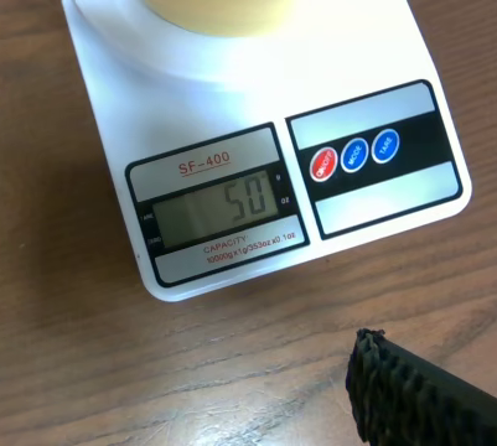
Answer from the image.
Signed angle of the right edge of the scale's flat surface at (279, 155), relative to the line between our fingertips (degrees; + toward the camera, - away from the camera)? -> -2
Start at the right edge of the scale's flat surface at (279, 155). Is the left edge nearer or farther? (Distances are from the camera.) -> nearer
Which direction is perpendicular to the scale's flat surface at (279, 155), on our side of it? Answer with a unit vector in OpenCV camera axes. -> x=0.22, y=-0.05, z=-0.97
